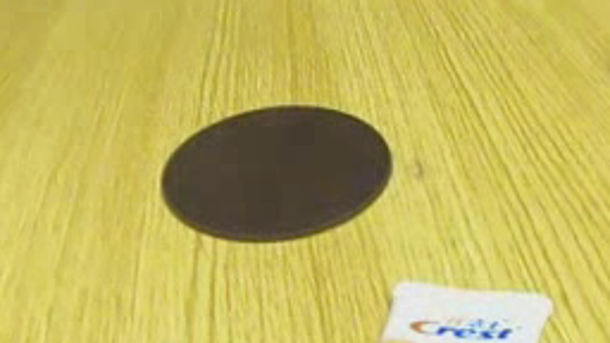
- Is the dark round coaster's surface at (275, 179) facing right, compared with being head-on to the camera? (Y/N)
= N
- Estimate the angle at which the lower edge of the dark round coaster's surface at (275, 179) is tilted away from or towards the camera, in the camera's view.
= 52° towards the camera
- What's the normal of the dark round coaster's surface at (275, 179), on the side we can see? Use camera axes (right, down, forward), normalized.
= x=-0.08, y=-0.80, z=-0.60
